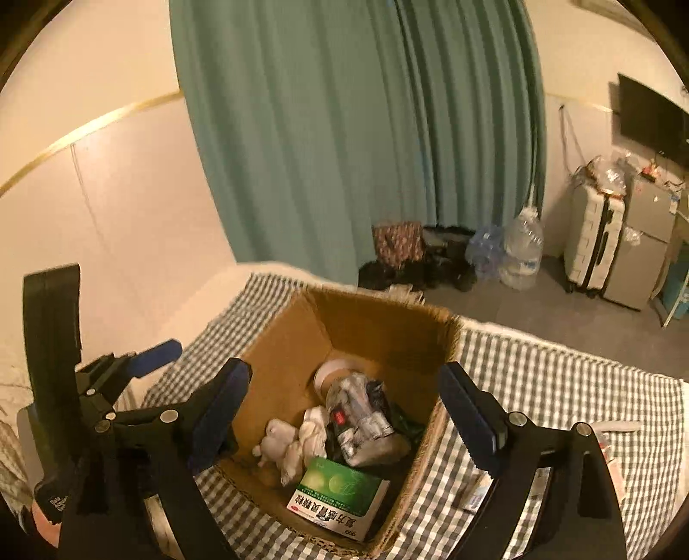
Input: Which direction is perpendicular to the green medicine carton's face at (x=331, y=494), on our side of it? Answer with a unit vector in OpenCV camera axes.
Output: (-0.22, -0.73, -0.65)
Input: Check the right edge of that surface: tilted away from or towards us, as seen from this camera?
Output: Towards us.
